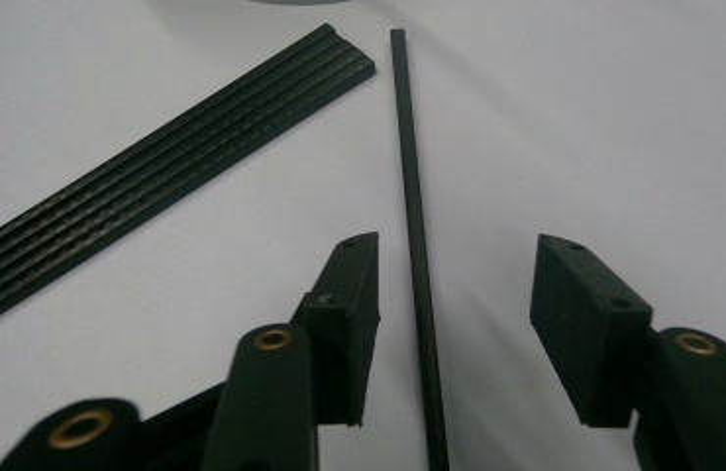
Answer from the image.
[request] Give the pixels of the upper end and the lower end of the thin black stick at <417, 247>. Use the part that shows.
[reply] <396, 29> and <439, 470>
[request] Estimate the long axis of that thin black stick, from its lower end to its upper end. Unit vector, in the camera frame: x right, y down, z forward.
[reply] (-0.03, -0.90, 0.44)
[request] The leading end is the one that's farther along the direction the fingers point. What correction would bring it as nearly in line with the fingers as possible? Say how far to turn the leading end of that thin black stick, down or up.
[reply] Turn it 46 degrees down.
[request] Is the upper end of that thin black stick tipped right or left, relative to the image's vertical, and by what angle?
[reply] 6 degrees left.
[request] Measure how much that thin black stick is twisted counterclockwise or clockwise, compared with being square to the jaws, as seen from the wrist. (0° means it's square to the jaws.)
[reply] 7 degrees counterclockwise.
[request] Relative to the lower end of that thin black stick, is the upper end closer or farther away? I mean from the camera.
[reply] Farther away.
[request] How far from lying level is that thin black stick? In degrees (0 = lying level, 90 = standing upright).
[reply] 0 degrees.
